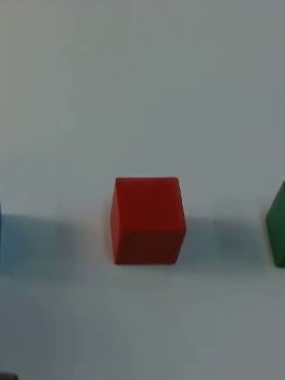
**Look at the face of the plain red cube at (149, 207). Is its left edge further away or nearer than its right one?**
Nearer

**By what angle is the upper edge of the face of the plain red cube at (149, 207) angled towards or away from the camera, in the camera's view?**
35 degrees away from the camera

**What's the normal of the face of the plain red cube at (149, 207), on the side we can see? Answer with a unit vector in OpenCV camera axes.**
x=0.12, y=-0.59, z=-0.80

